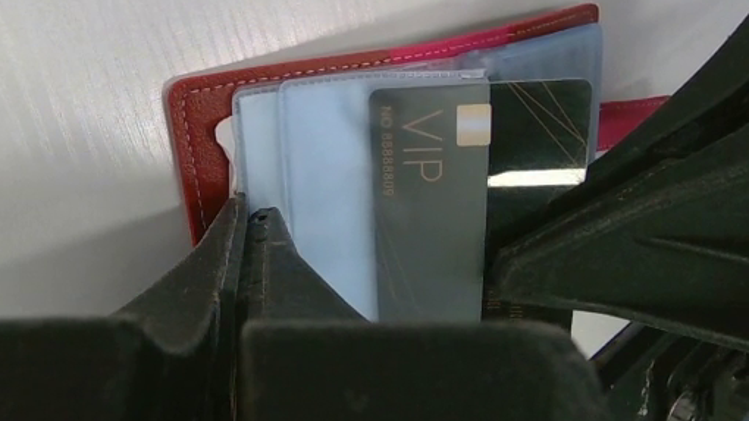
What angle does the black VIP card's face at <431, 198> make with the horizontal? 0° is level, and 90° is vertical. 34°
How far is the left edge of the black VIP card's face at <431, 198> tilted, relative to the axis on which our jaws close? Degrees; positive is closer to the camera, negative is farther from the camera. -3
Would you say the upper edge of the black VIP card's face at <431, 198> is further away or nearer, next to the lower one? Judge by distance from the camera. nearer
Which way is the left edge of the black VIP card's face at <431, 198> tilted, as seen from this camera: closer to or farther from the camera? closer
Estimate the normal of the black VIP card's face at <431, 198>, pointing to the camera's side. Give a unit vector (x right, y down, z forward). x=0.09, y=0.37, z=-0.93
